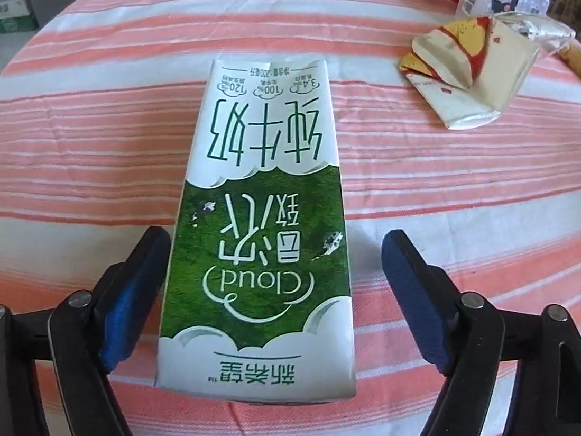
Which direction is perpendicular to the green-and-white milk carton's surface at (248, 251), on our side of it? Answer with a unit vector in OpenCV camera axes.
x=0.03, y=-0.44, z=-0.90
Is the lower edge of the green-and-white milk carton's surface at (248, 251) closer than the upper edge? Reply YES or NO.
YES
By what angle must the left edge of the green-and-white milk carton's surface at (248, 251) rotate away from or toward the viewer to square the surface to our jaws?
turn it toward the viewer by 1°
